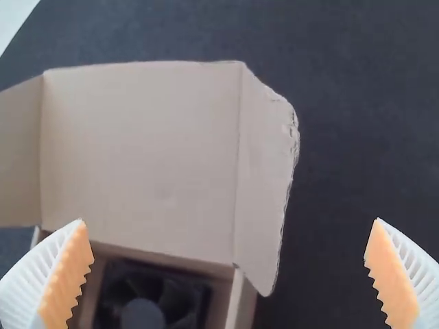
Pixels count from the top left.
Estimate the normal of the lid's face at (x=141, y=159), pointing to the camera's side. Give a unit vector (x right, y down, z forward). [-0.24, 0.06, -0.97]
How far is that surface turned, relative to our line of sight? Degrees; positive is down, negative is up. 3
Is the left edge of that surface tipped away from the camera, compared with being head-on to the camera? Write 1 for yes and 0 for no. 1
